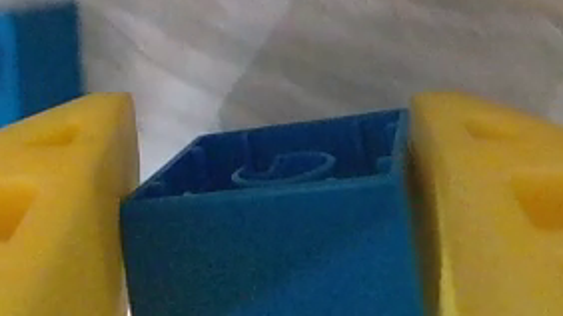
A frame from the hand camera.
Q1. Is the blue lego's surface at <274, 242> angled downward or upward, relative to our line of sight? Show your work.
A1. Normal (right, down, forward): [-0.14, 0.35, -0.93]
Result: down

